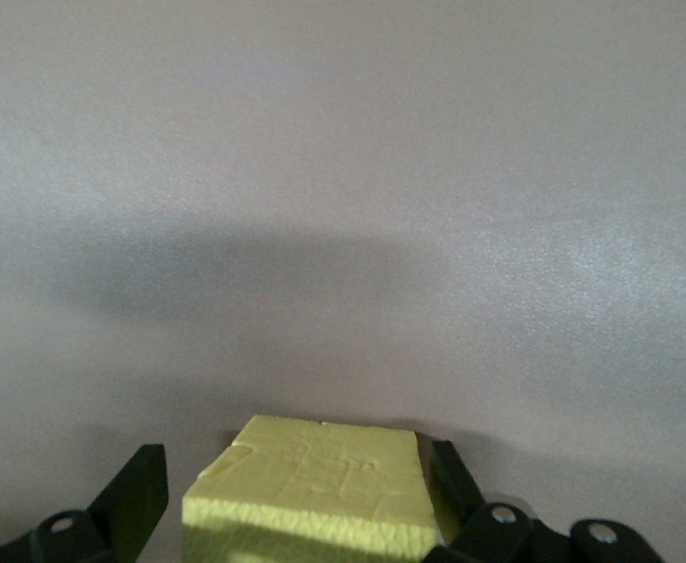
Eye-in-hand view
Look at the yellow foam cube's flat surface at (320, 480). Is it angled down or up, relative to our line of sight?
up

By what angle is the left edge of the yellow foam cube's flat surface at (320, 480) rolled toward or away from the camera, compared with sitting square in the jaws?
toward by 5°

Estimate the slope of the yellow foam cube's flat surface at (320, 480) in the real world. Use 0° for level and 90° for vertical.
89°

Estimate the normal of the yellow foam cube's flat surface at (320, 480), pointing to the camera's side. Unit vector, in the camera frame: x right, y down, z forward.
[0.08, -1.00, -0.04]

